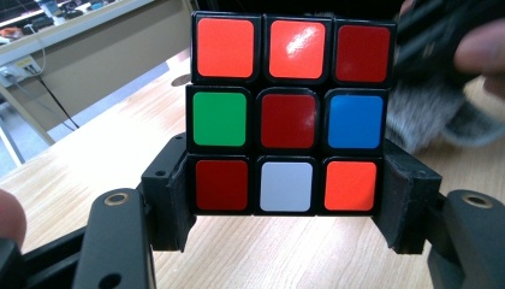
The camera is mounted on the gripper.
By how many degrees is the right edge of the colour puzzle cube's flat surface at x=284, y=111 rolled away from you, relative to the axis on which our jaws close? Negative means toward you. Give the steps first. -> Normal (right, down, forward): (0.00, 0.23, -0.97)
Line between the fingertips: (1.00, 0.00, 0.01)
Result: -1
